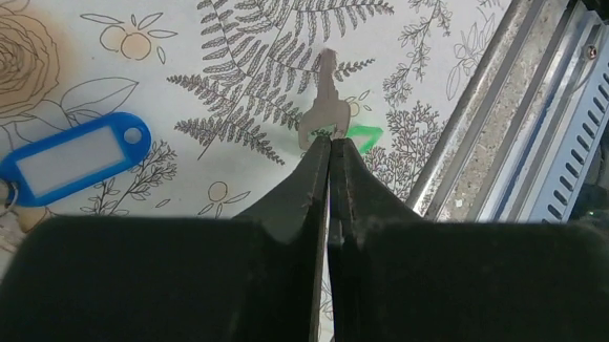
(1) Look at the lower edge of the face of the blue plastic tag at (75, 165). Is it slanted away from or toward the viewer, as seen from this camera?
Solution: away from the viewer
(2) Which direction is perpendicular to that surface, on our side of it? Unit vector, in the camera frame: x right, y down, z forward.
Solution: (0.40, 0.17, -0.90)
